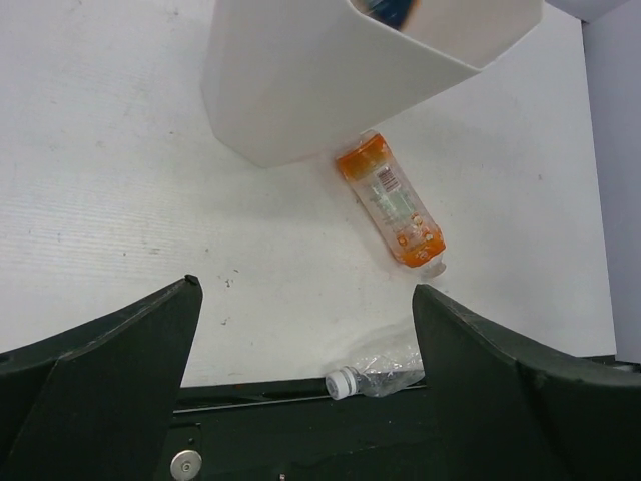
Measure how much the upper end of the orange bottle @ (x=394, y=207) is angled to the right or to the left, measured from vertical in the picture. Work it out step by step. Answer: Ends: upper (x=352, y=141); lower (x=436, y=275)
Result: 32 degrees left
